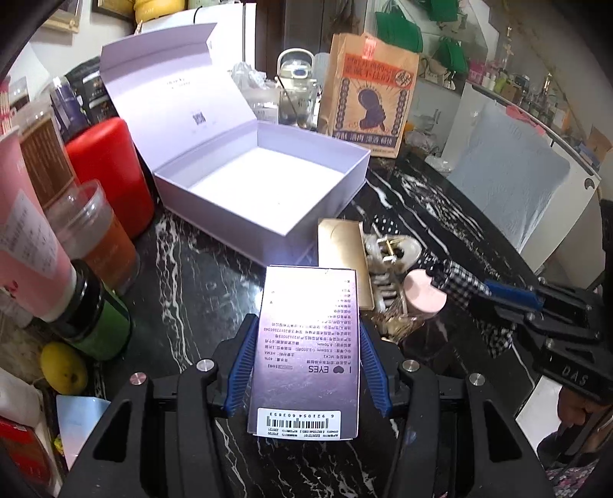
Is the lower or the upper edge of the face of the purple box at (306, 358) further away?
upper
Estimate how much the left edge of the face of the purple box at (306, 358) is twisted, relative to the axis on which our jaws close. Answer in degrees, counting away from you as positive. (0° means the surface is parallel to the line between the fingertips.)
1
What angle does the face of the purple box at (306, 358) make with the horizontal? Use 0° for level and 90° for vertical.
7°
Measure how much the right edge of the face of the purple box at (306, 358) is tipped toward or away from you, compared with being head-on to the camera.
0°
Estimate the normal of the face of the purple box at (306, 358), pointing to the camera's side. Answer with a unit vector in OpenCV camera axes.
[0.01, -0.57, -0.82]
